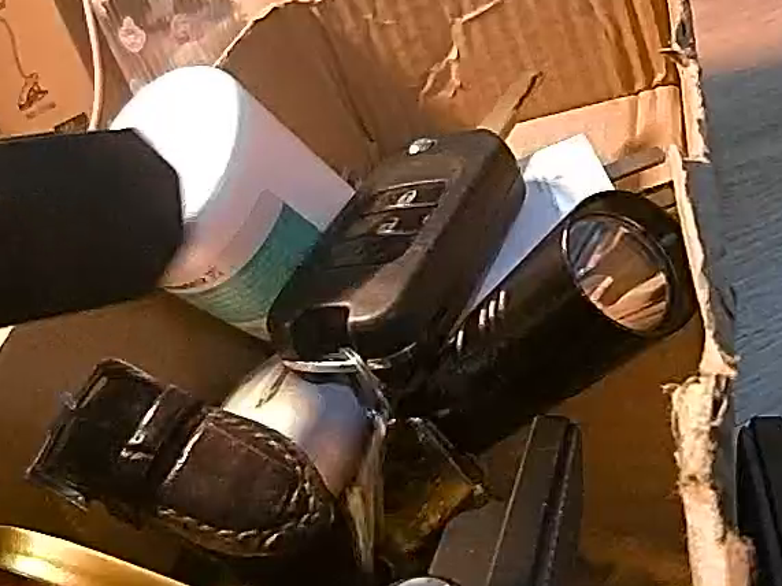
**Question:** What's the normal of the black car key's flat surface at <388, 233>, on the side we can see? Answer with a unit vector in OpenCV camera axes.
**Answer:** (-0.40, -0.74, -0.54)

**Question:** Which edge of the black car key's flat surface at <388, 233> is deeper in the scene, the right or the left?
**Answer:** The left edge.

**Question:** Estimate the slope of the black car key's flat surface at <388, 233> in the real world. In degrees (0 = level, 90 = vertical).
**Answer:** 3°.

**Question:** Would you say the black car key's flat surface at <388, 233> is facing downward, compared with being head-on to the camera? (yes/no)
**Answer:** No.

